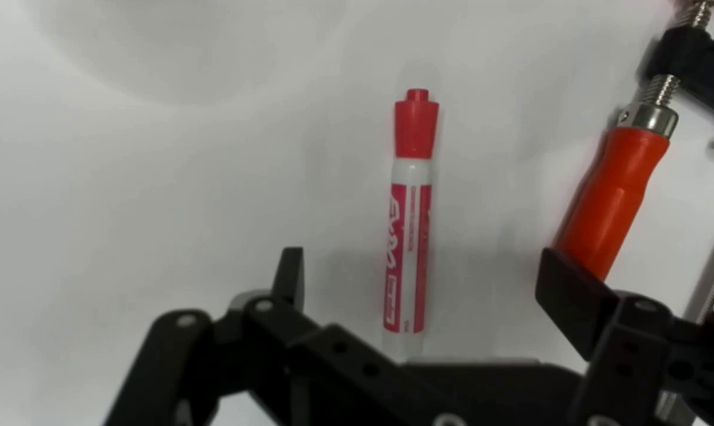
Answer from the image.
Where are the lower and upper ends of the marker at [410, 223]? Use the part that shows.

[402, 357] and [417, 89]

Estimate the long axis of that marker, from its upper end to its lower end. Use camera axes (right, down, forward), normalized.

[-0.05, 1.00, 0.08]

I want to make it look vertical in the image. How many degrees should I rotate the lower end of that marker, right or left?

turn it 3° right

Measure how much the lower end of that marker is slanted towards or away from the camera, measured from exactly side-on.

6° away from the camera

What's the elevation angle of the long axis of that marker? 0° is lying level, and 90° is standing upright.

4°

